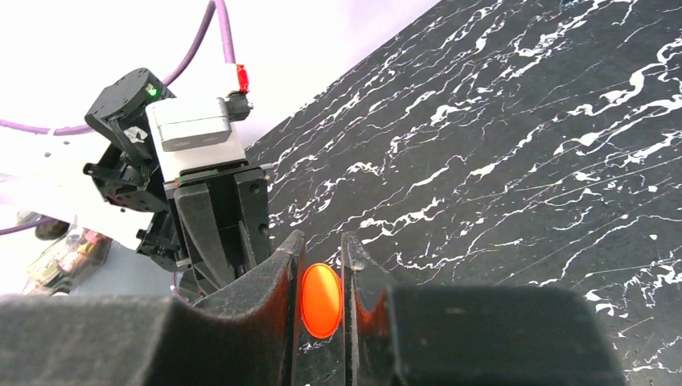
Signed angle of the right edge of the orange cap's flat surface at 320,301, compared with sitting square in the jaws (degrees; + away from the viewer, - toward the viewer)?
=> -10
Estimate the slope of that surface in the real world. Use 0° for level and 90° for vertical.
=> 26 degrees
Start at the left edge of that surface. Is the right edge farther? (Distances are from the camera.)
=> no
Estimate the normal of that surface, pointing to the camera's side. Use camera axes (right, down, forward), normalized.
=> [-0.17, -0.33, -0.93]
